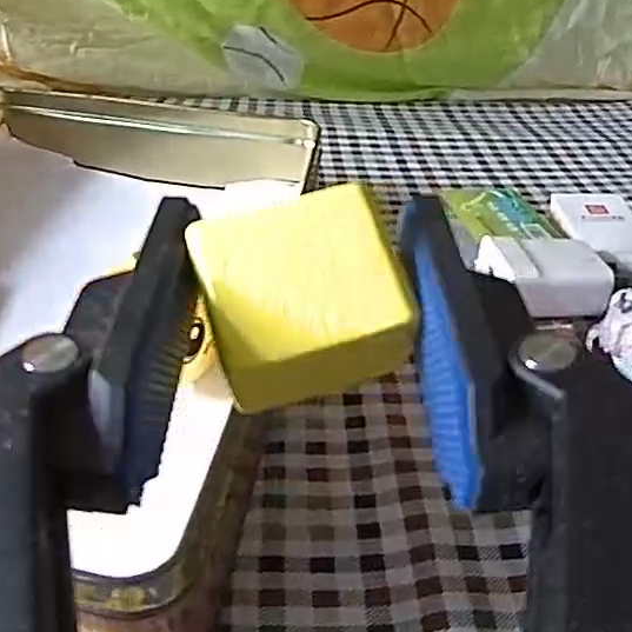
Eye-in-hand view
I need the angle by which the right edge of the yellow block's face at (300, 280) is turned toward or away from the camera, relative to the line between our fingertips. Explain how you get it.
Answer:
Normal (right, down, forward): x=-0.03, y=-0.29, z=-0.96
Line between the fingertips: x=1.00, y=0.00, z=0.04
Result: 4 deg toward the camera
